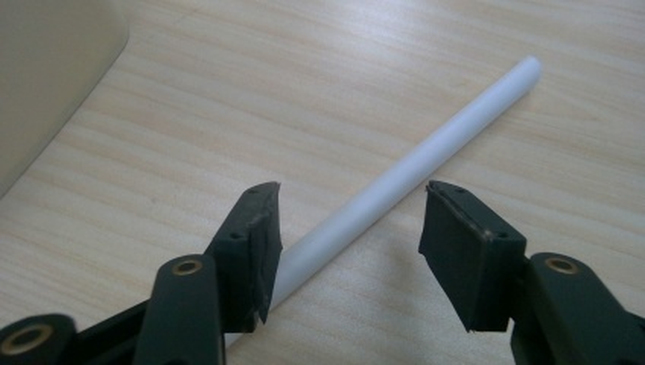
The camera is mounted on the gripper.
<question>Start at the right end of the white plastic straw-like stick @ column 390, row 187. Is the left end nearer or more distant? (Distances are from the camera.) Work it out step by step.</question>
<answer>Ends: left column 261, row 293; right column 539, row 63
Axis, right to left (right, down, forward): x=-0.77, y=0.59, z=-0.26
Result: nearer</answer>
